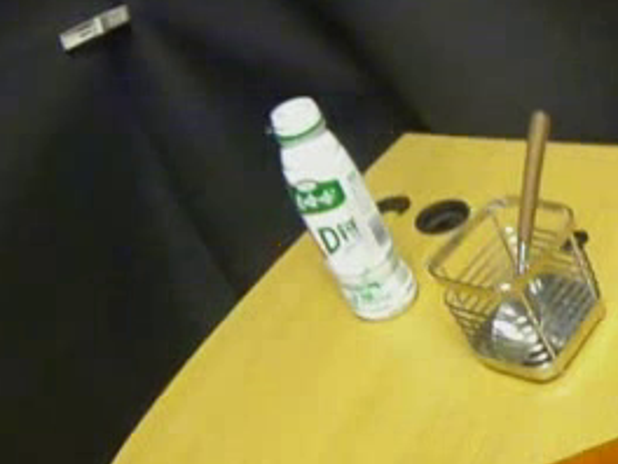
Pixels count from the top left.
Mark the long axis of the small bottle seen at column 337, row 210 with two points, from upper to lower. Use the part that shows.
column 290, row 100 and column 395, row 315
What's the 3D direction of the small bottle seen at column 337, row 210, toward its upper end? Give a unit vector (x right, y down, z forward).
x=-0.41, y=-0.84, z=-0.35
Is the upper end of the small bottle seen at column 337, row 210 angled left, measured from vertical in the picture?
yes
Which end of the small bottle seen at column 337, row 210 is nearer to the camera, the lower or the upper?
upper
